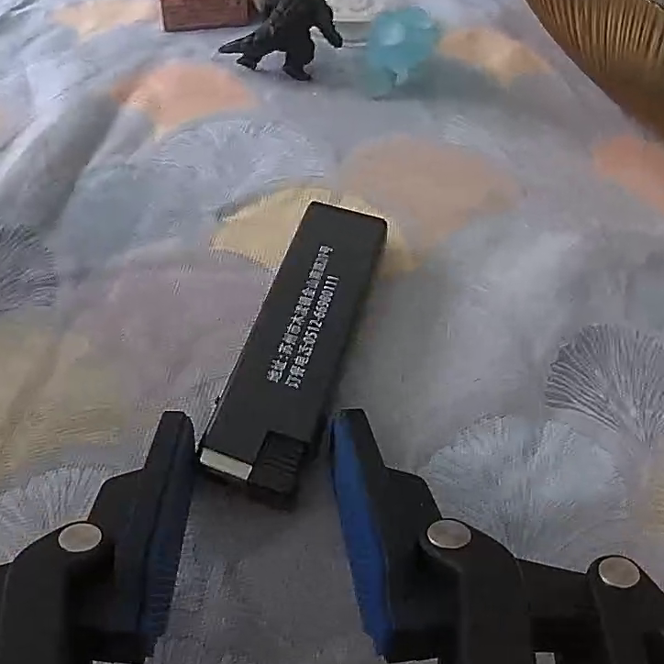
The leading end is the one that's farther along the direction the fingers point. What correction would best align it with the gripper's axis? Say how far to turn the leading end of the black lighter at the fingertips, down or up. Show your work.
Ends: upper x=348, y=205; lower x=244, y=494
Axis, lower to upper (right, down, forward): [0.27, -0.82, 0.50]
Fingers: [-0.13, -0.33, 0.93]
Result: turn it 41° down
